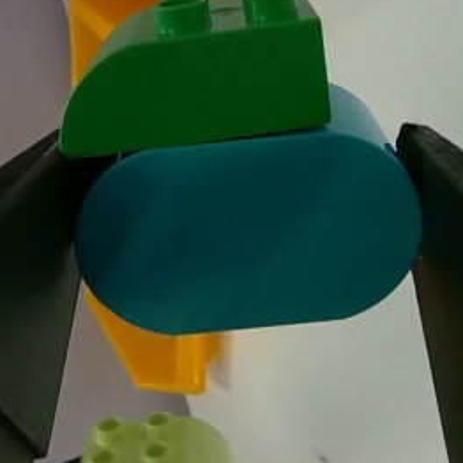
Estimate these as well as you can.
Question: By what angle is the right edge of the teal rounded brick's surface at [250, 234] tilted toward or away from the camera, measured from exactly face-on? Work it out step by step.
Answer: Normal (right, down, forward): [0.00, 0.48, -0.88]
Result: 1° away

